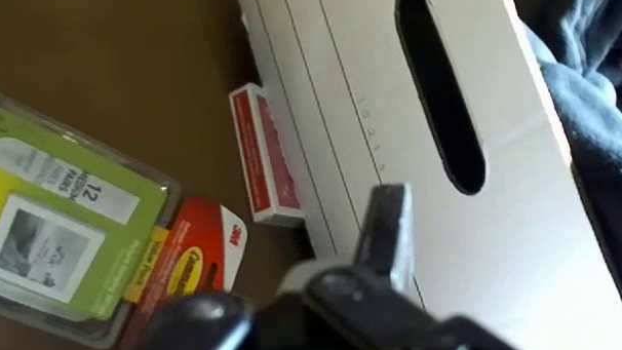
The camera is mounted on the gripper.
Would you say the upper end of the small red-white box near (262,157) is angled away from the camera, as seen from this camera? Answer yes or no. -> yes
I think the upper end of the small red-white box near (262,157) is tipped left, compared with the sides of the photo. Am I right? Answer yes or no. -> yes
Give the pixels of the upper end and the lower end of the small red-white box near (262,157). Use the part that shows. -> (245,84) and (279,230)
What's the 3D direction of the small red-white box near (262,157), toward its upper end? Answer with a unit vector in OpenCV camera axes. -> [-0.23, -0.94, 0.26]
